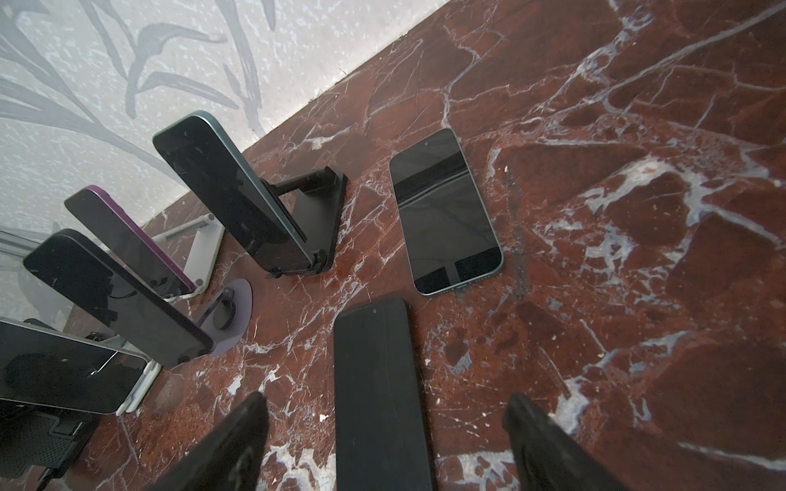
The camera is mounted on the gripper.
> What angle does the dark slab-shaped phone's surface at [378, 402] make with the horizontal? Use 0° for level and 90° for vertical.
2 degrees
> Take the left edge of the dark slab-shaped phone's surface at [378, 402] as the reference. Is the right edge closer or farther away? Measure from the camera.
closer
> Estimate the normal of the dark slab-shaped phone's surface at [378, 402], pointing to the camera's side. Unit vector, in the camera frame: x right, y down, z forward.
[-0.44, -0.39, -0.81]
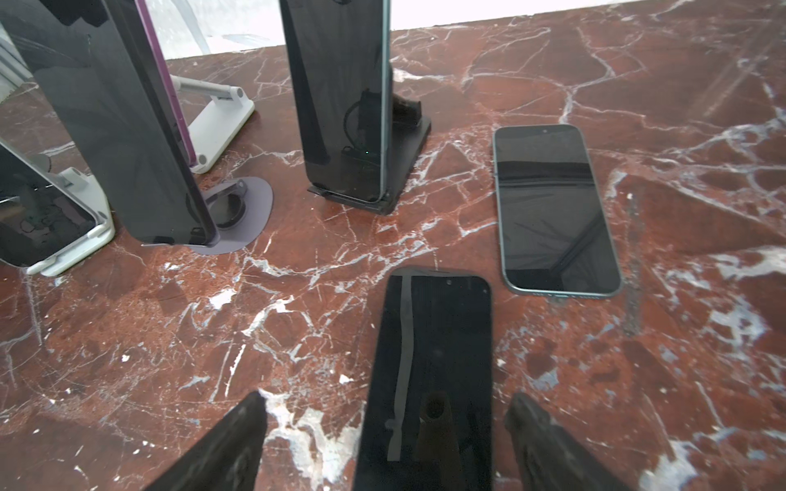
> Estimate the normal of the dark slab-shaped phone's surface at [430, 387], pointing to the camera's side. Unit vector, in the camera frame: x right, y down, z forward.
[-0.11, -0.48, -0.87]
